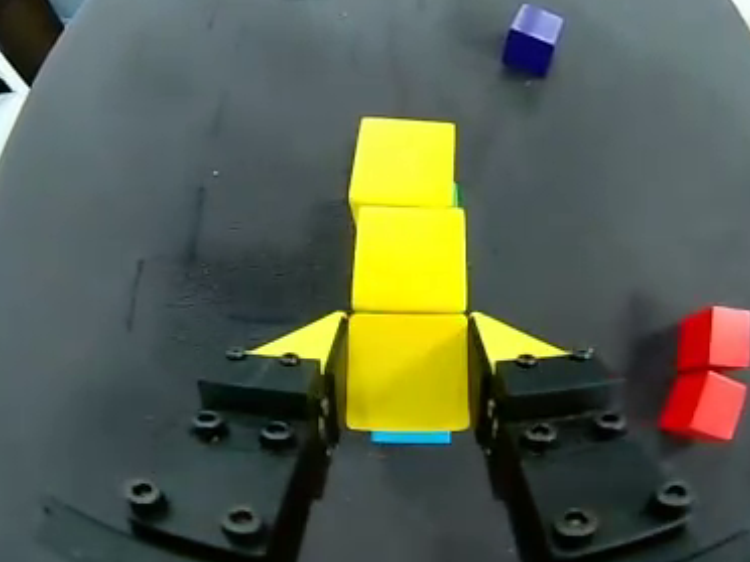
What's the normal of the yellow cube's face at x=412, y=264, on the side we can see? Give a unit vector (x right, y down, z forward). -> x=-0.03, y=-0.24, z=-0.97
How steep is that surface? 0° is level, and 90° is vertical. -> 2°
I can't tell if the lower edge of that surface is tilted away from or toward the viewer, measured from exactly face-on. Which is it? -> toward
